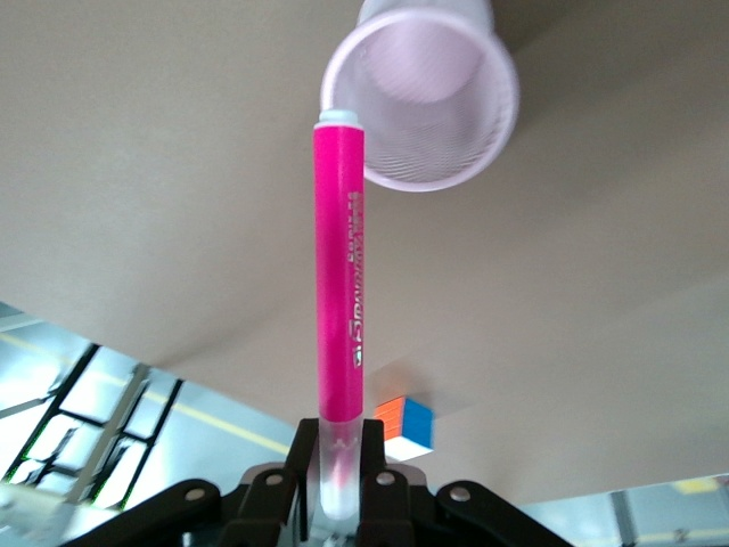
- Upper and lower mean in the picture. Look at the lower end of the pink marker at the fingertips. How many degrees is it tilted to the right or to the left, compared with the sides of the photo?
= 0 deg
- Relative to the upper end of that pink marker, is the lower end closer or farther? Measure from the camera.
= Farther
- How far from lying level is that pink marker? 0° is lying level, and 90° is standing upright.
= 31 deg
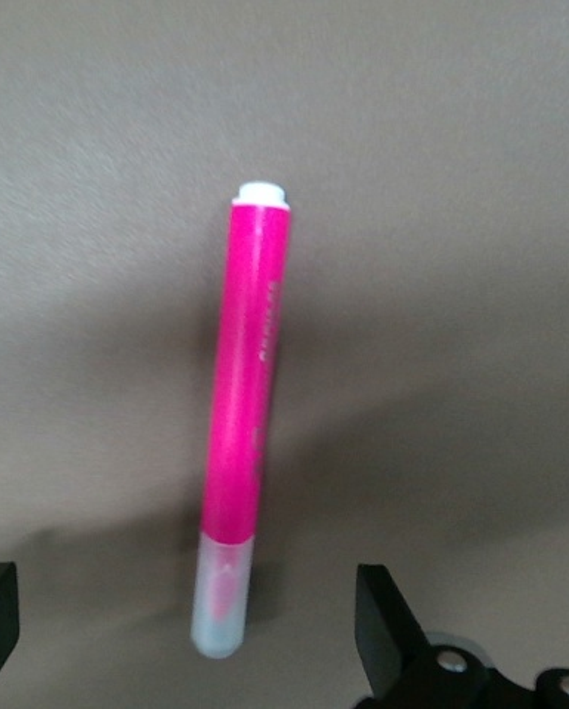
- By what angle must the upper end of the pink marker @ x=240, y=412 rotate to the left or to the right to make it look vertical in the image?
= Turn it to the left by 6 deg
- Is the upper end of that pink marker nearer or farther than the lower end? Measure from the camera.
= Nearer
